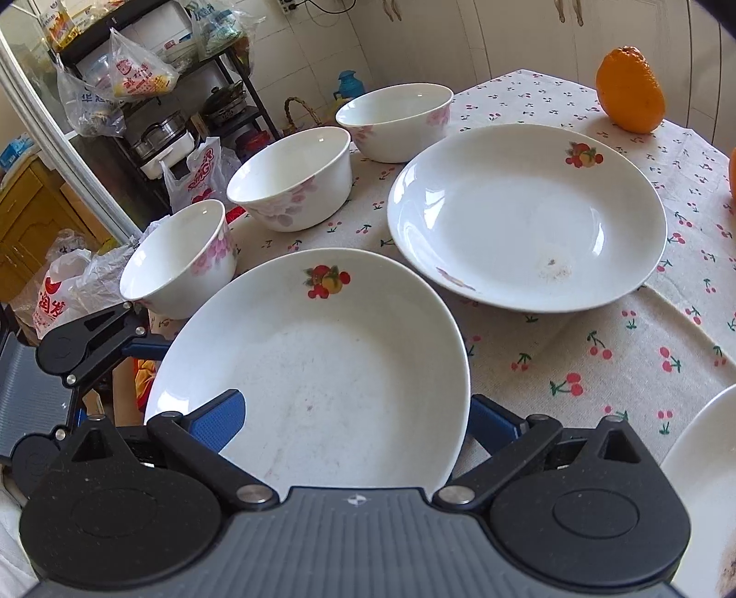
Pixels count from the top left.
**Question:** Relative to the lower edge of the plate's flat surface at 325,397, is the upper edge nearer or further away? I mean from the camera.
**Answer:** Further away

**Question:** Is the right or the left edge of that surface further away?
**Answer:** Left

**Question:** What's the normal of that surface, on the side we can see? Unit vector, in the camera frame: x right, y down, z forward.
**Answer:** x=-0.29, y=-0.59, z=-0.75

